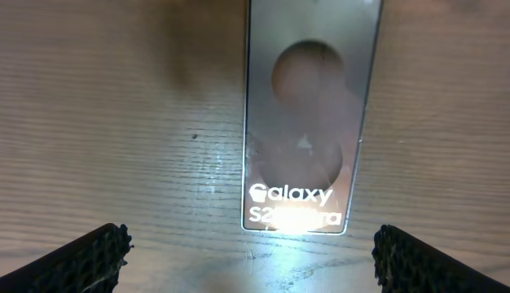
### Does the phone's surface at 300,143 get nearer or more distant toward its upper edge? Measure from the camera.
Nearer.

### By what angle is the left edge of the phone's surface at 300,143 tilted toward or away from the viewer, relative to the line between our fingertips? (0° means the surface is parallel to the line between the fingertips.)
0°.

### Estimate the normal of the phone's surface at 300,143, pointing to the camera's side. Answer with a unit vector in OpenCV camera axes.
[0.02, 0.23, -0.97]

